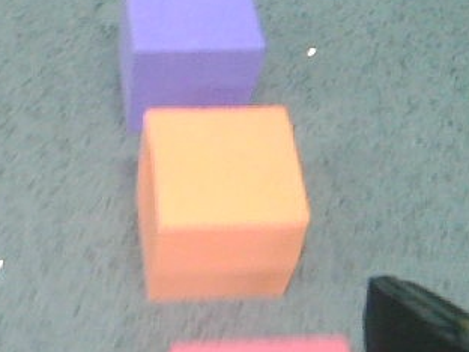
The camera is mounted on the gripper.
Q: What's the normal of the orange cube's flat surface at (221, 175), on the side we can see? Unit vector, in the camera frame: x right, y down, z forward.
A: x=0.15, y=-0.59, z=-0.80
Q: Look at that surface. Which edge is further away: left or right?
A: the right edge
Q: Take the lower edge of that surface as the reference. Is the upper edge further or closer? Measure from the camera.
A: further
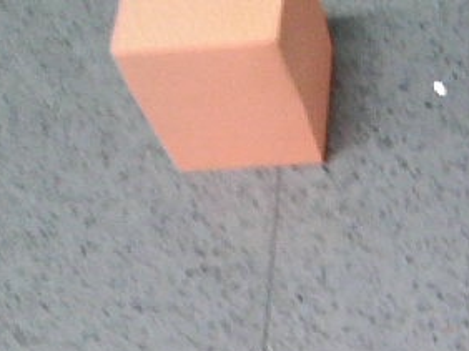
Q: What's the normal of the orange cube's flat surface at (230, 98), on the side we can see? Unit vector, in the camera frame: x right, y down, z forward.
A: x=-0.12, y=0.78, z=-0.61
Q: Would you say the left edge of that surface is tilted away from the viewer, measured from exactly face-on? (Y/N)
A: Y
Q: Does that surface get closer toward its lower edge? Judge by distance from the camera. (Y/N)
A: N
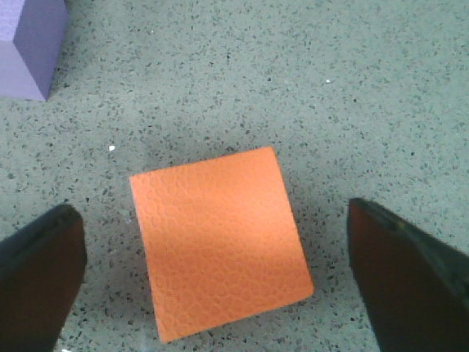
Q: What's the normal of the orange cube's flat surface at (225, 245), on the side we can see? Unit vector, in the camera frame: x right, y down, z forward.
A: x=0.17, y=-0.26, z=-0.95
